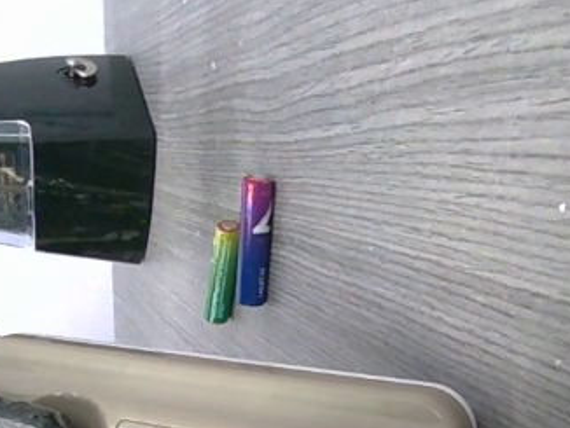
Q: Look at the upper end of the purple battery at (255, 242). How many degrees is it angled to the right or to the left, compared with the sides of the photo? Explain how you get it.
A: Ends: upper (258, 177); lower (252, 305)
Result: 3° to the right
